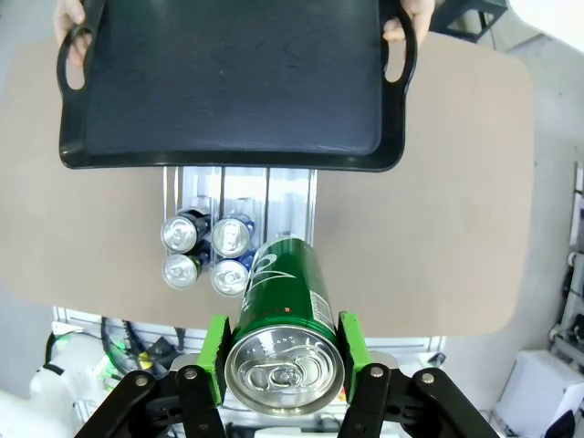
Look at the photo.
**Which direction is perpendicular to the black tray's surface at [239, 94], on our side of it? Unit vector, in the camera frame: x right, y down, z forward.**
(0.00, 0.14, -0.99)

